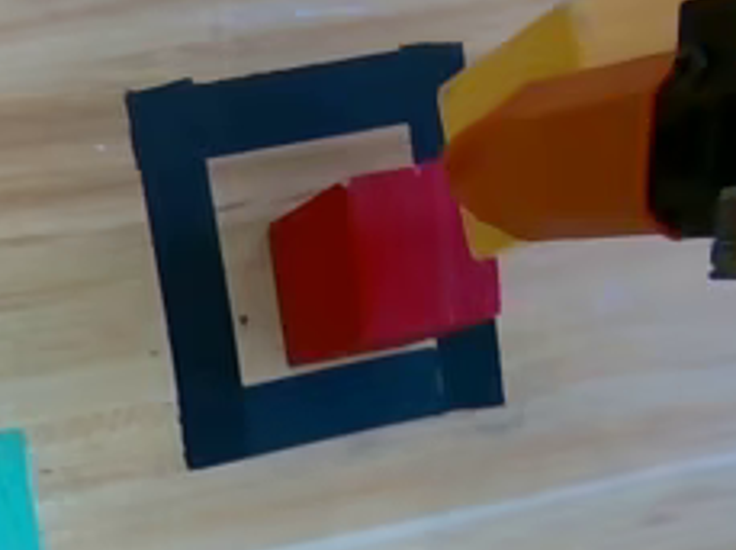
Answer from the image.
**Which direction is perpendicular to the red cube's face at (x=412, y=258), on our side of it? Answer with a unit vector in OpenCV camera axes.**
[0.53, -0.16, -0.84]

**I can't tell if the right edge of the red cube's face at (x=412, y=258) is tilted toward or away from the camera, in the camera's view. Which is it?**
Away

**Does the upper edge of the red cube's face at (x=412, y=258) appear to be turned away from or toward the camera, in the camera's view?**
Away

